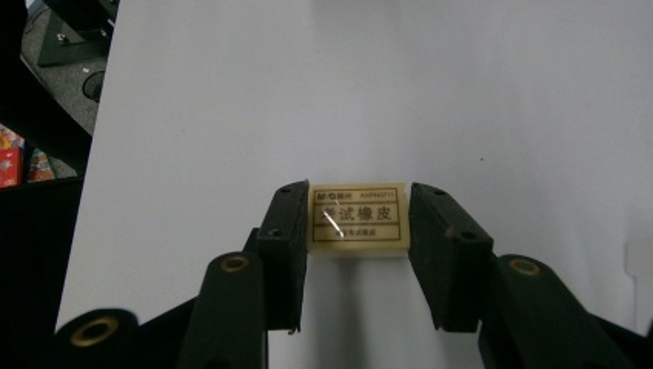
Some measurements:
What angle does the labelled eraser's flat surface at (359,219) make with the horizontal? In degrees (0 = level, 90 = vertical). 4°.
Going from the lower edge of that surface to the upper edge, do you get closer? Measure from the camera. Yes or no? No.
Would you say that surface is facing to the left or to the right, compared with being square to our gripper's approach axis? To the left.
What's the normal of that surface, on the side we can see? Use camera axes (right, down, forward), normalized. [-0.11, -0.40, -0.91]
